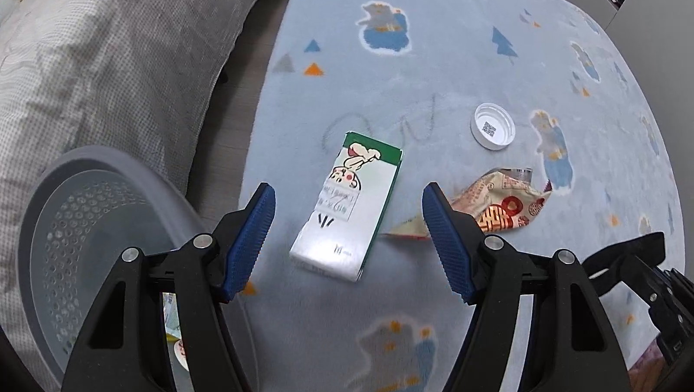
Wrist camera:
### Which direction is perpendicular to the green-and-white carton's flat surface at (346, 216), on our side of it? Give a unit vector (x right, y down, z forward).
x=0.02, y=-0.30, z=-0.95

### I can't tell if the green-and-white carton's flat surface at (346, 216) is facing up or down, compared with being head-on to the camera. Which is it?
up

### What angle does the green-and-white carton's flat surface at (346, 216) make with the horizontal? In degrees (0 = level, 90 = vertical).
3°

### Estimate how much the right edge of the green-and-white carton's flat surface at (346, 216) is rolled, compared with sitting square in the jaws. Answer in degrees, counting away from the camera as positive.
1

